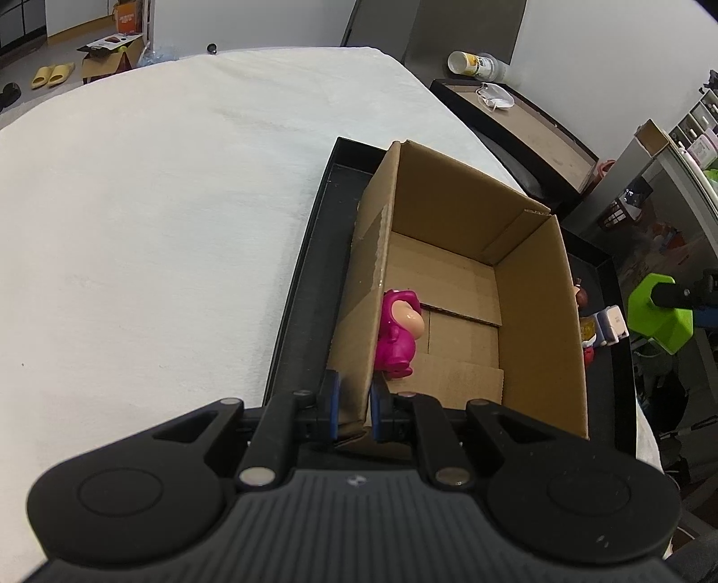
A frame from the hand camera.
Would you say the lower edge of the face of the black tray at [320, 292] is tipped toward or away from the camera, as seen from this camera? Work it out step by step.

Normal (right, down, forward): [0.30, -0.46, -0.84]
Result: toward

